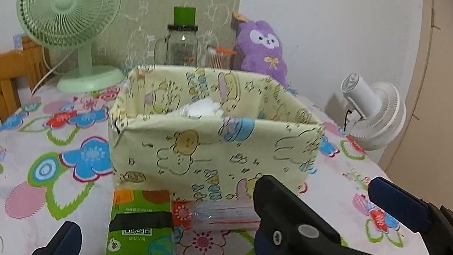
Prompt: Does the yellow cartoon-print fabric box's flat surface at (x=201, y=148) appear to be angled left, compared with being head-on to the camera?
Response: No.

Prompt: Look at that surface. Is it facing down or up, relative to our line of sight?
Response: Down.

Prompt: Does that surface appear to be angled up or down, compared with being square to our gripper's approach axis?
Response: Down.

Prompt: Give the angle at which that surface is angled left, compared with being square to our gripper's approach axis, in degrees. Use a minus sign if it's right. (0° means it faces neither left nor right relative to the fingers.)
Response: -2

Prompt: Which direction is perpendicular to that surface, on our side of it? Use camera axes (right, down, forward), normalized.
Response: x=0.25, y=0.51, z=-0.82

